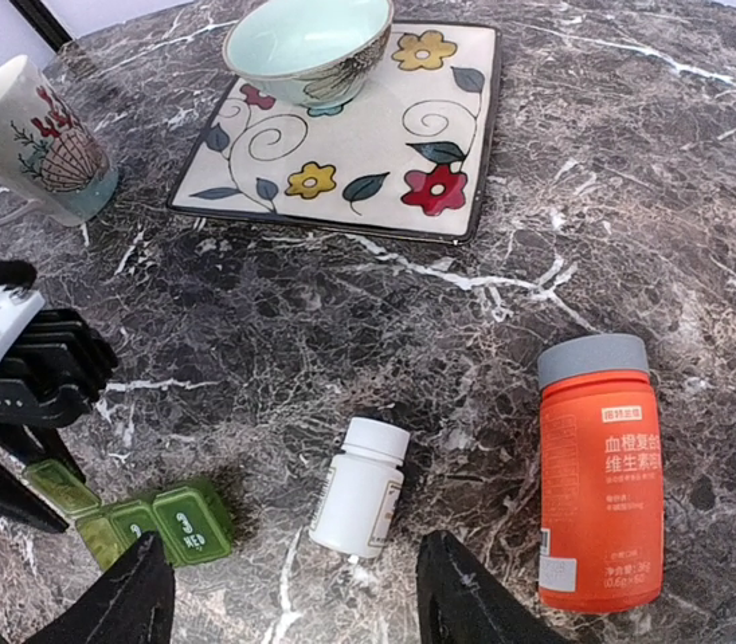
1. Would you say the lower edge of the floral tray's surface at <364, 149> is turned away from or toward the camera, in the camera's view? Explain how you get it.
Normal (right, down, forward): (-0.19, -0.40, -0.90)
Result: Toward
